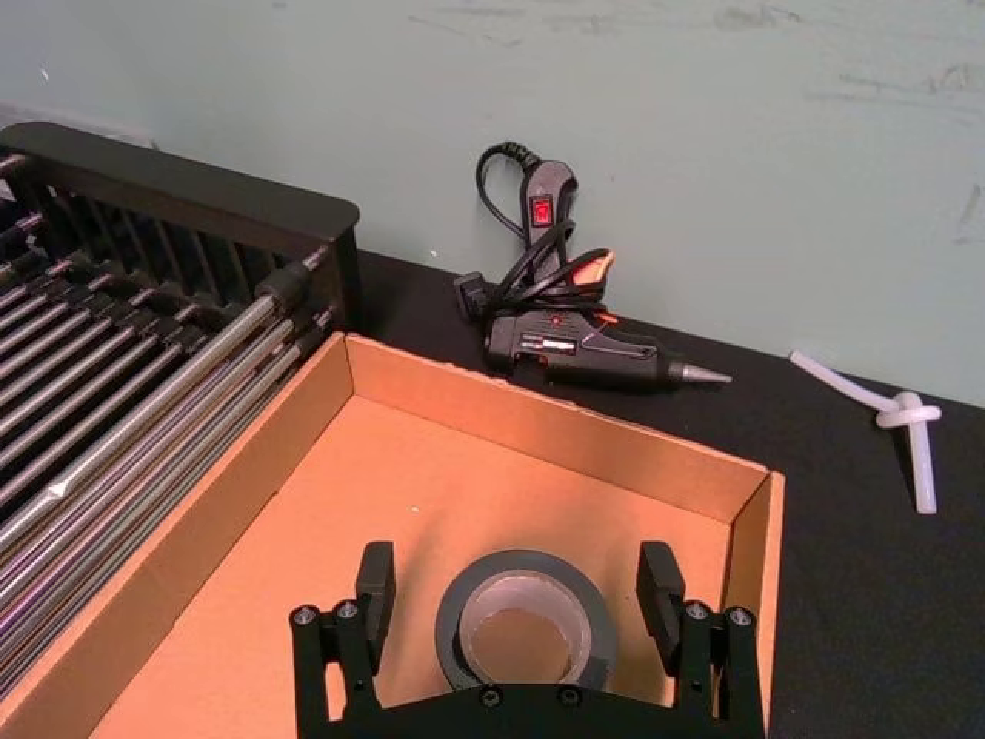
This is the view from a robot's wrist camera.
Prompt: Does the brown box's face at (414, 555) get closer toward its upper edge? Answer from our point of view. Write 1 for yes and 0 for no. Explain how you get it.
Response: Normal (right, down, forward): x=0.04, y=-0.72, z=-0.70
Result: 0

